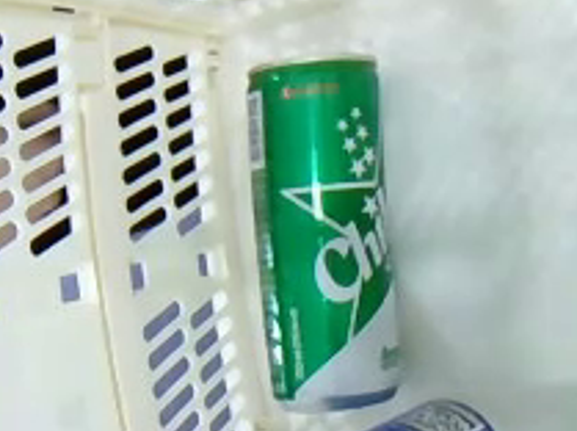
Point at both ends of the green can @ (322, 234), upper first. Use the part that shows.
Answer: (308, 60) and (343, 408)
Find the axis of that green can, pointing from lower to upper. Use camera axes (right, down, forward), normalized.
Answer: (-0.12, -0.99, 0.06)
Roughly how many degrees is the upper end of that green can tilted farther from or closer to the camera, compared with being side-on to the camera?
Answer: farther by 2 degrees
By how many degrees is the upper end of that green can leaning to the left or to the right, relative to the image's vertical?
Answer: left by 6 degrees
